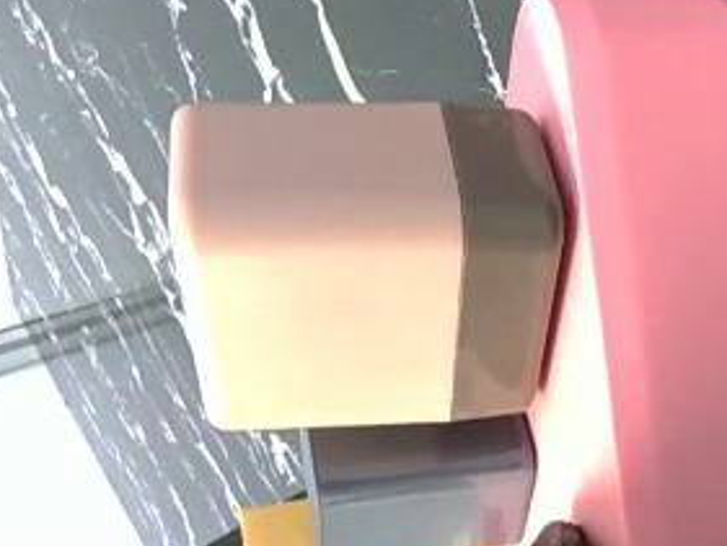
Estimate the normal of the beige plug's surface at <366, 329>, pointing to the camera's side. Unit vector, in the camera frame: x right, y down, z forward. (0.07, 0.68, -0.73)
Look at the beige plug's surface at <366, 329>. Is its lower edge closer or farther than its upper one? Farther.
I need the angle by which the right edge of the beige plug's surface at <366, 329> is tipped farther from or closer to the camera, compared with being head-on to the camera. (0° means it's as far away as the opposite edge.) Farther from the camera by 6°.
